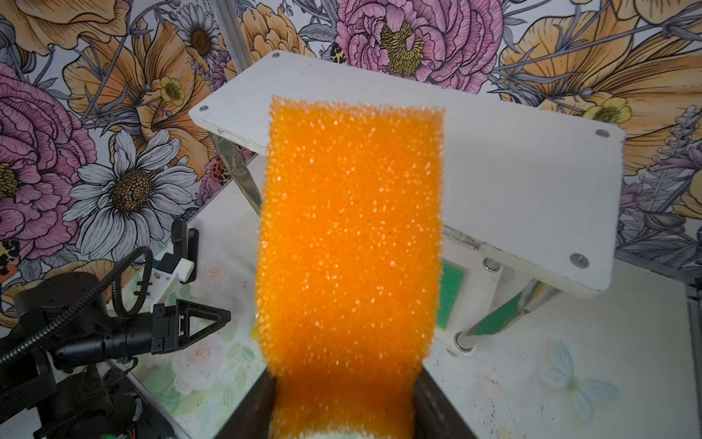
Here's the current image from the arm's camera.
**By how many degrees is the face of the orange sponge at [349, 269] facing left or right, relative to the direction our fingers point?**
right by 3 deg

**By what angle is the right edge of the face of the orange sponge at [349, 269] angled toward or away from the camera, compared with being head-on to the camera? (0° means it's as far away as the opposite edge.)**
away by 5 deg

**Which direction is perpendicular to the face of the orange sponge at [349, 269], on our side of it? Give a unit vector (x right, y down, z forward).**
x=0.09, y=-0.18, z=-0.98

